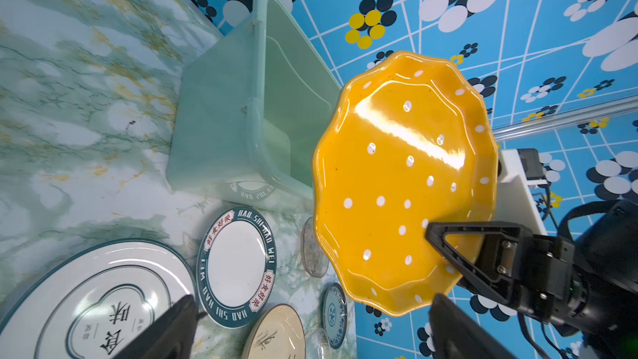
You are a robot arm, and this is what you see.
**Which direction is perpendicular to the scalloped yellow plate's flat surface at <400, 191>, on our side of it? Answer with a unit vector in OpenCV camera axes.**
x=0.42, y=0.07, z=-0.91

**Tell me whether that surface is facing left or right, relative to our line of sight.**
Right.

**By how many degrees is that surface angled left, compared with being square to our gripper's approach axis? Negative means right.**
-24

